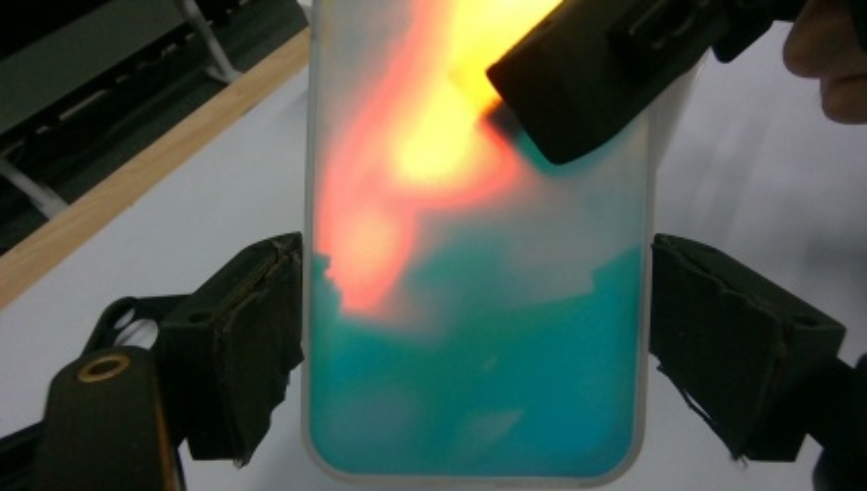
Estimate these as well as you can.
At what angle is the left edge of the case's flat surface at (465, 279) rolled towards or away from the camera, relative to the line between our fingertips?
1 deg away from the camera
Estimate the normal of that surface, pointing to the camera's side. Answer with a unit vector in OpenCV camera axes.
x=-0.01, y=-0.04, z=-1.00
